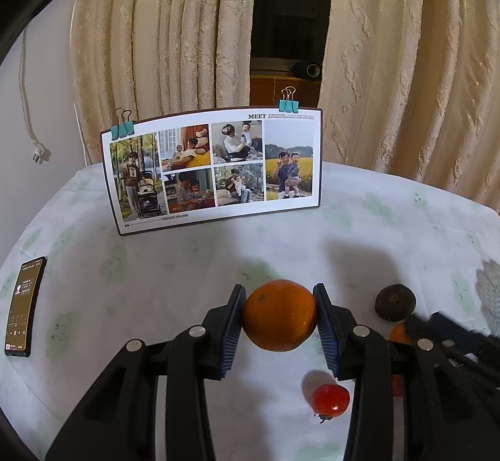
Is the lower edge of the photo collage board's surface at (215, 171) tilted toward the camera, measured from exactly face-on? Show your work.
Normal (right, down, forward): [0.18, 0.41, -0.89]
Result: no
